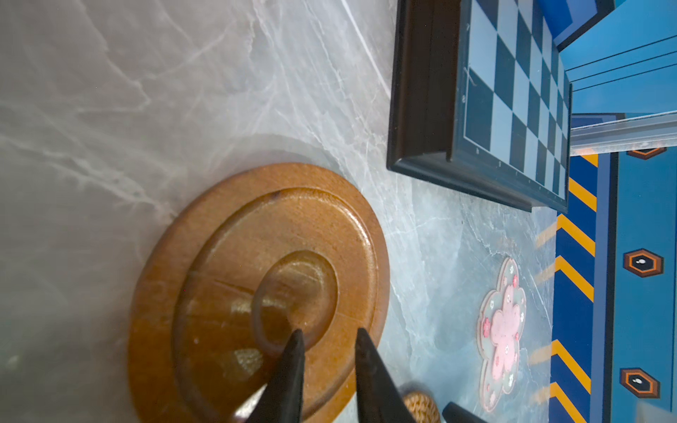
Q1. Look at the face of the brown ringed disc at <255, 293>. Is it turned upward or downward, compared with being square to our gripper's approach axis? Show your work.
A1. Normal (right, down, forward): [0.63, 0.05, -0.78]
Fingers: [-0.03, -0.46, 0.89]
Result: Up

